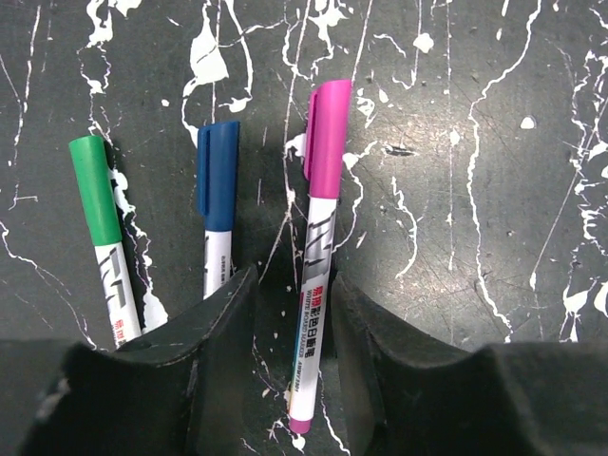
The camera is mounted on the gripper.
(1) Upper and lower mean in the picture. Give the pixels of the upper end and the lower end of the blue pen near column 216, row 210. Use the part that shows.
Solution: column 216, row 120 and column 217, row 298
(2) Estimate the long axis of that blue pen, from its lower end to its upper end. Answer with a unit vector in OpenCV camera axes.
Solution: (0.05, -0.97, -0.23)
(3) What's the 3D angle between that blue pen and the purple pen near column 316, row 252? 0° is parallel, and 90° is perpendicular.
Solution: 3°
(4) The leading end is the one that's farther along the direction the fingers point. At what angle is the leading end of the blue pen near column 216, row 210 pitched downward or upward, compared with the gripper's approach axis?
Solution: 54° up
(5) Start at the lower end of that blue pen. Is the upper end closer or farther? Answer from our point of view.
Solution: closer
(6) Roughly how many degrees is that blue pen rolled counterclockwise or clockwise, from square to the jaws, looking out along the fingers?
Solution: 3° CW
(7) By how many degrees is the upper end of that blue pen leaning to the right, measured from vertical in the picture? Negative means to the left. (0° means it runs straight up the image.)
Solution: 0
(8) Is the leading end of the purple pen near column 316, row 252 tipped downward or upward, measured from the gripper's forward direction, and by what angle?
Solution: 50° up
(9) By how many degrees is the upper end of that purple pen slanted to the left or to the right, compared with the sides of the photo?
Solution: 4° right
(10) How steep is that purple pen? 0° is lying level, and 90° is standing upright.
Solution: 0°
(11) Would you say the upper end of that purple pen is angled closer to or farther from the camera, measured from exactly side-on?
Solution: closer
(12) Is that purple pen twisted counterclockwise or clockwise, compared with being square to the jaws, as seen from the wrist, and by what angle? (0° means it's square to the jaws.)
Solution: 5° CW
